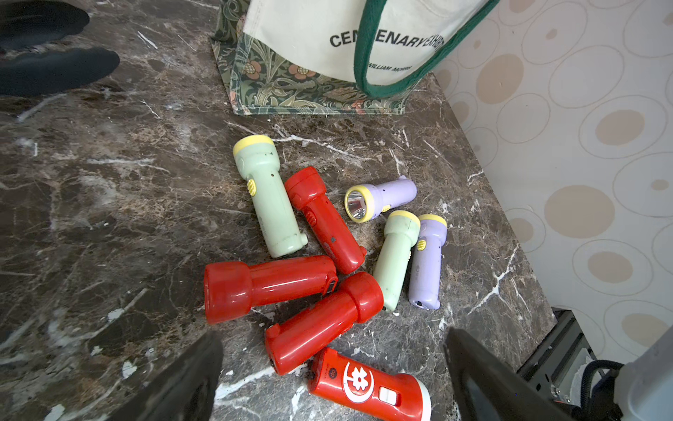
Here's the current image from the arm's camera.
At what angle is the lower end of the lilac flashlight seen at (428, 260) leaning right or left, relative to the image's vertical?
left by 9°

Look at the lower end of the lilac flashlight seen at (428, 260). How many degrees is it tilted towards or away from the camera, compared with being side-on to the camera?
towards the camera by 24°

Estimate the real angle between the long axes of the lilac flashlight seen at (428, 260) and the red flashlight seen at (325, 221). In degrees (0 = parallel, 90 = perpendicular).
60°

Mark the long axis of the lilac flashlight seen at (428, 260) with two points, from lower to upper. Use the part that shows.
(420, 307) and (435, 214)

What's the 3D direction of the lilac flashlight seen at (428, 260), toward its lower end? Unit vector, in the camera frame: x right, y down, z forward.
(-0.33, 0.82, -0.46)

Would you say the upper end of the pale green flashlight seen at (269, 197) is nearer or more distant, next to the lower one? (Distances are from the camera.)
more distant

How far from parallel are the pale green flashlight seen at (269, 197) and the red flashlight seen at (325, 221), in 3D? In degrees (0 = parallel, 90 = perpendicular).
16°

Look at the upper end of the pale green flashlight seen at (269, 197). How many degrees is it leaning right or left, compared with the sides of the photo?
left by 16°

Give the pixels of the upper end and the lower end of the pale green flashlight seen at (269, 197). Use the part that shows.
(251, 135) and (285, 255)

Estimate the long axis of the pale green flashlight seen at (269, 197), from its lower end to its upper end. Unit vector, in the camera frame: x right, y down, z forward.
(-0.32, -0.94, 0.12)

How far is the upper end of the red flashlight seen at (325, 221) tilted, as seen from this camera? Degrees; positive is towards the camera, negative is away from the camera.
1

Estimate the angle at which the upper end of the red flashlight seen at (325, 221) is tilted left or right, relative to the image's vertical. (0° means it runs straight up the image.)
left by 32°

